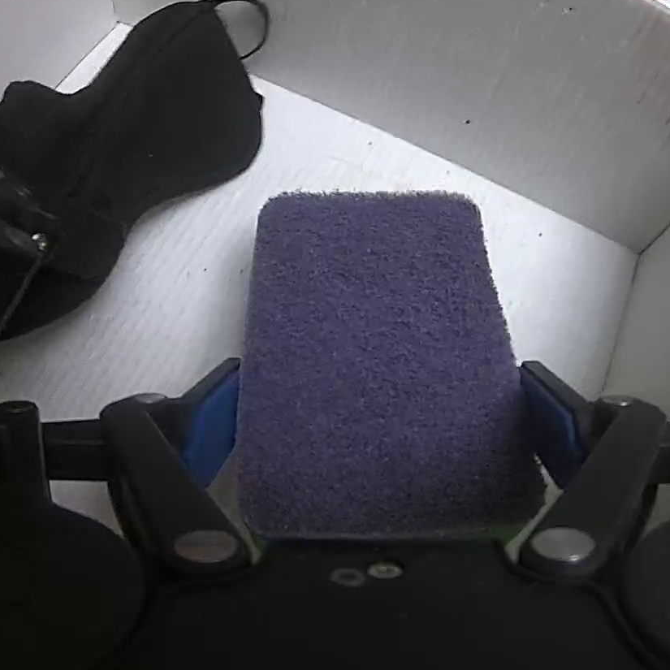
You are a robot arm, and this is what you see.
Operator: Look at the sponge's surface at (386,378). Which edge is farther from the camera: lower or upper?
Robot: upper
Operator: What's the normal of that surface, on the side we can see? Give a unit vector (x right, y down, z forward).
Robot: [0.01, -0.53, -0.85]
